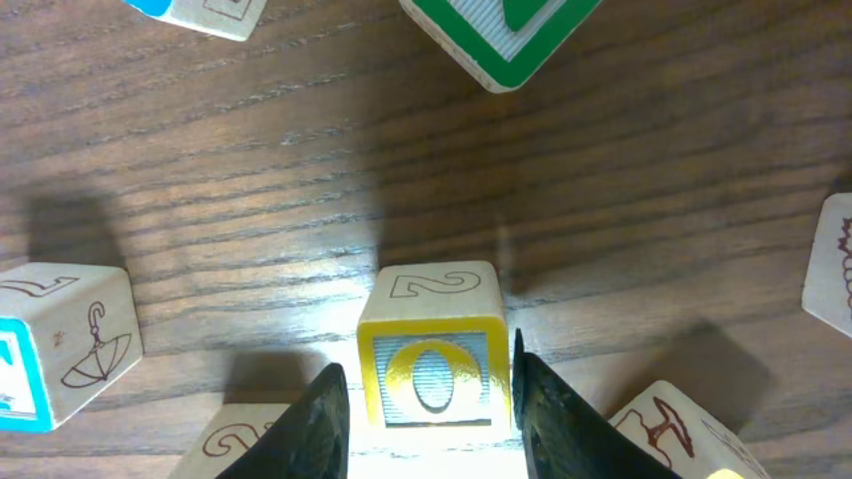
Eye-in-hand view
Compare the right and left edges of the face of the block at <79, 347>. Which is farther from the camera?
the right edge
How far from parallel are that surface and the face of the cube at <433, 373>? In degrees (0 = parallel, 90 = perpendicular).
89 deg
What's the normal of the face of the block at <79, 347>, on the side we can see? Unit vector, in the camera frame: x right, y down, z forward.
x=1.00, y=0.04, z=-0.06
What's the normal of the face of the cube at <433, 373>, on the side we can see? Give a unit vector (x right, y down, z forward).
x=-0.08, y=0.27, z=-0.96
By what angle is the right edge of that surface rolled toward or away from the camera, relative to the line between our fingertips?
toward the camera by 5 deg
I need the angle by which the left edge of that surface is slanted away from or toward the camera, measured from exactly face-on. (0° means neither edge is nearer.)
away from the camera by 4 deg
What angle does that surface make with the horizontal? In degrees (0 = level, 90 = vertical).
2 deg
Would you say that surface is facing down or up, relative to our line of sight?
down
